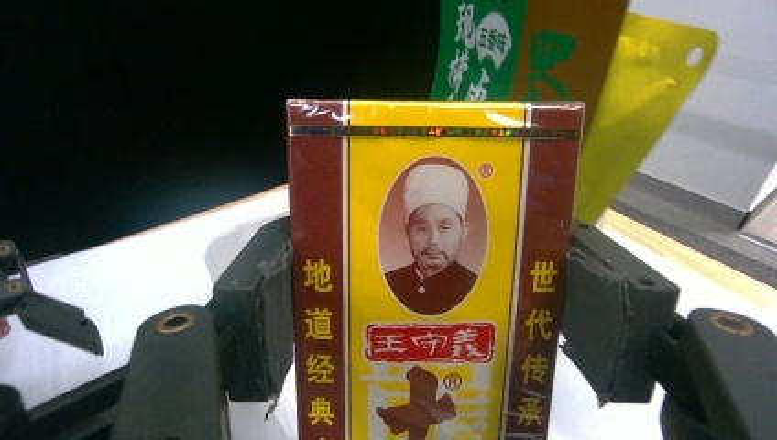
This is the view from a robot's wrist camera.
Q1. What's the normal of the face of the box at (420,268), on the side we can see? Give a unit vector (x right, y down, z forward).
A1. [0.01, 0.19, -0.98]

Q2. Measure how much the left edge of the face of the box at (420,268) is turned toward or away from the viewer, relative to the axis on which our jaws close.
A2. 0 degrees

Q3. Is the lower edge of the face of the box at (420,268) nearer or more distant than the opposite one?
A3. More distant

